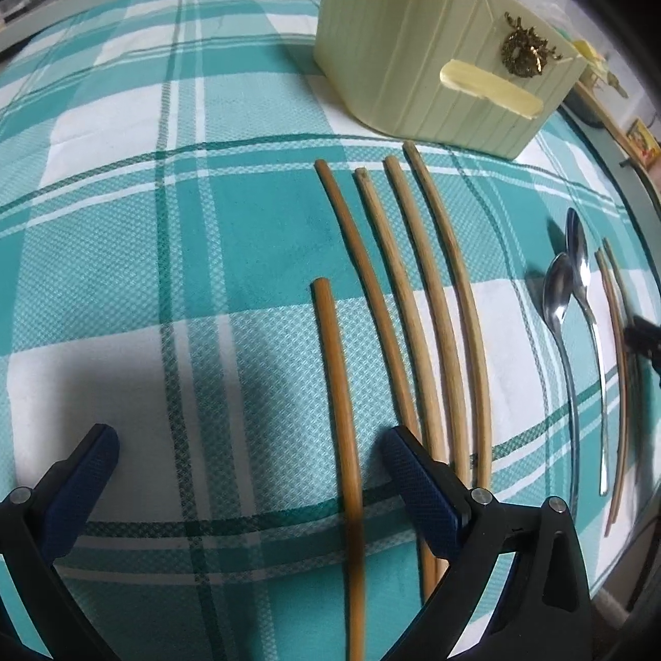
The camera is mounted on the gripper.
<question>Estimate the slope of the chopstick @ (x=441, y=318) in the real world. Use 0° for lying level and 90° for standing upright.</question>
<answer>0 degrees</answer>
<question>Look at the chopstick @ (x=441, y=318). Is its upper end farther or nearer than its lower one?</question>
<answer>farther</answer>
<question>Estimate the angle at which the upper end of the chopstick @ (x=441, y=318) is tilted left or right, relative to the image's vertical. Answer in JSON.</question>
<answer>{"direction": "left", "degrees": 12}</answer>
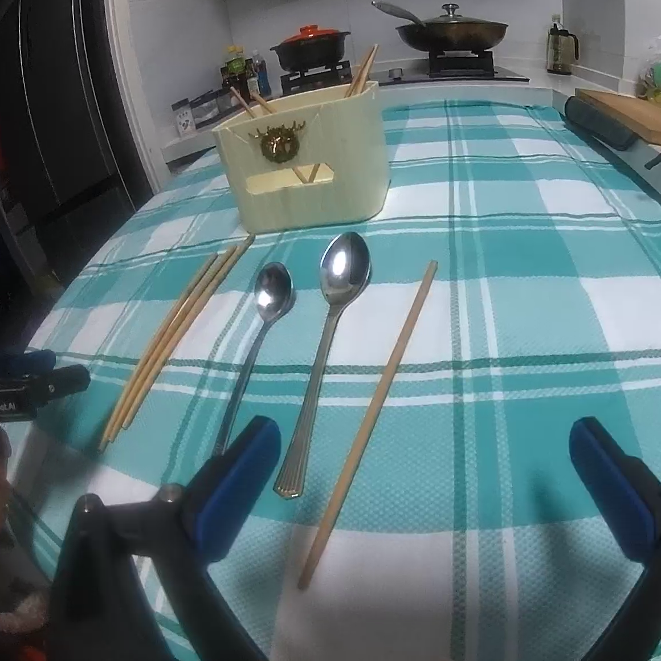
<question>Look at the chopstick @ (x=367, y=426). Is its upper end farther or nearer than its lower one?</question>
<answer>farther</answer>
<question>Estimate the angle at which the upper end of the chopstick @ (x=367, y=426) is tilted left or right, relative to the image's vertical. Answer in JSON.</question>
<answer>{"direction": "right", "degrees": 22}</answer>
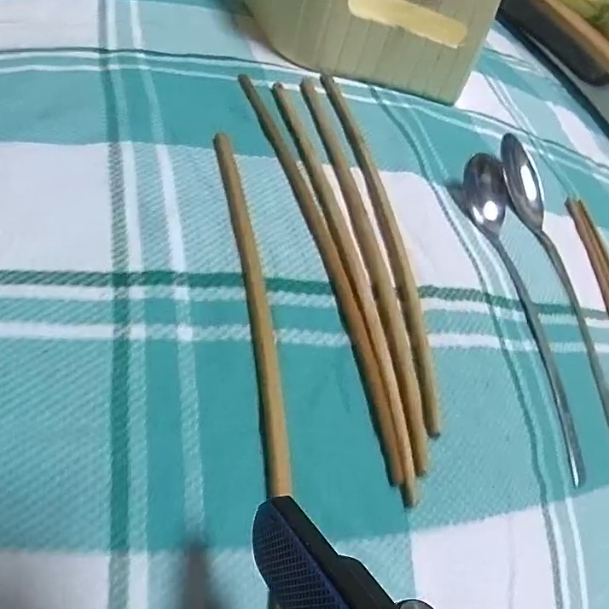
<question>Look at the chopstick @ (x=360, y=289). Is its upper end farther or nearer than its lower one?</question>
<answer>farther</answer>
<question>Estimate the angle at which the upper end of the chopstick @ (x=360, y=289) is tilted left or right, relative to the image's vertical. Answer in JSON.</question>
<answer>{"direction": "left", "degrees": 18}</answer>
